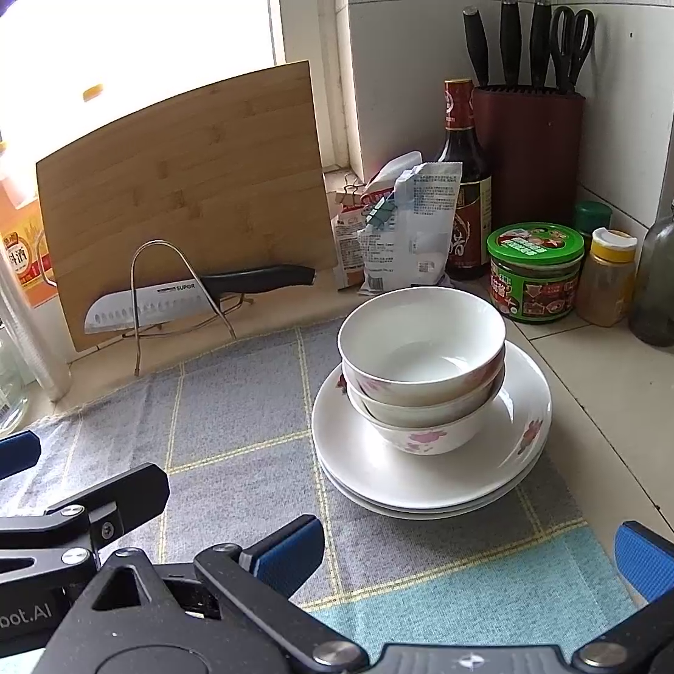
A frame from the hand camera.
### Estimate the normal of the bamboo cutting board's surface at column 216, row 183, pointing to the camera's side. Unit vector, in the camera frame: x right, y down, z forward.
(0.08, 0.27, -0.96)

